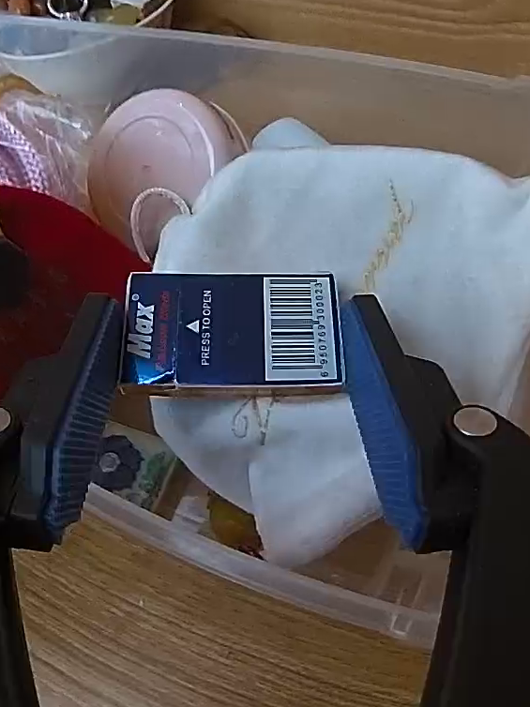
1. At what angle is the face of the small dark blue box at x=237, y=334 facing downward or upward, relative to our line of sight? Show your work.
Normal (right, down, forward): x=0.02, y=-0.30, z=-0.96
Result: 19° upward
